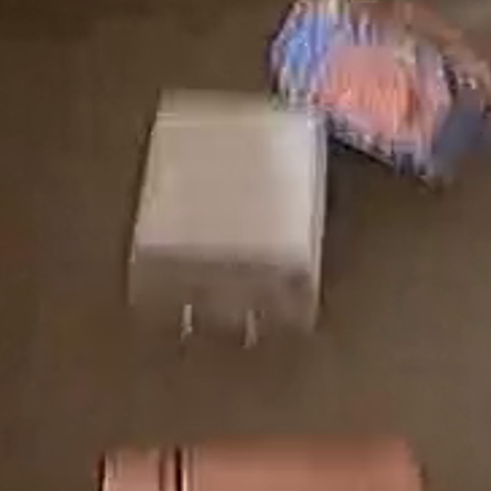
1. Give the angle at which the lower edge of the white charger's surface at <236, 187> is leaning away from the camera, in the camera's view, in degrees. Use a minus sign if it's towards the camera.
-48
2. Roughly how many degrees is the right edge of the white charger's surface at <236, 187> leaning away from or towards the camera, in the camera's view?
towards by 3 degrees
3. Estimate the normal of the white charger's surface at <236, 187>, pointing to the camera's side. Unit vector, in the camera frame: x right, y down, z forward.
(-0.03, -0.72, -0.70)
